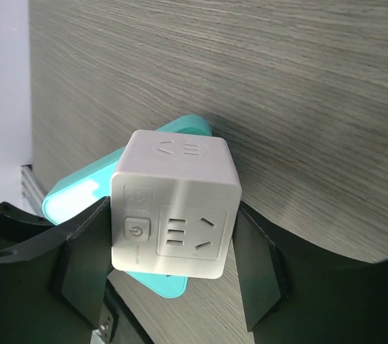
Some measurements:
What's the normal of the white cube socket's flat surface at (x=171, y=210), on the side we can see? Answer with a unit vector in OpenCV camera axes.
[-0.01, 0.35, -0.94]
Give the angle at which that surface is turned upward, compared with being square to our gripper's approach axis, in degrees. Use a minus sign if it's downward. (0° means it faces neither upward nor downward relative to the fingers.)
29
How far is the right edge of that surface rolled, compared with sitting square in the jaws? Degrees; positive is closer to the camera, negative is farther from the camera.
3
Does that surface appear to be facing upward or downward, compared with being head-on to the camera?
Down
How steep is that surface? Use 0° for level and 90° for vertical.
43°
